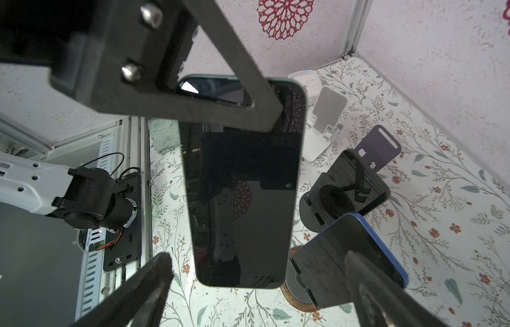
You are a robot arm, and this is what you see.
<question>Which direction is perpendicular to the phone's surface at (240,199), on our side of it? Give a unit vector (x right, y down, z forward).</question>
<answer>x=-0.07, y=0.39, z=-0.92</answer>
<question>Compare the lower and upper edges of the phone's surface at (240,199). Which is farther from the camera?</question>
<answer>The lower edge.</answer>
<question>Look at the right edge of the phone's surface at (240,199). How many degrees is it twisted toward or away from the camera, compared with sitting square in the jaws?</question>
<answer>Toward the camera by 2°.</answer>
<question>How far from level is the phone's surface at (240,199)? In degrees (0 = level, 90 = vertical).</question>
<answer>53°.</answer>
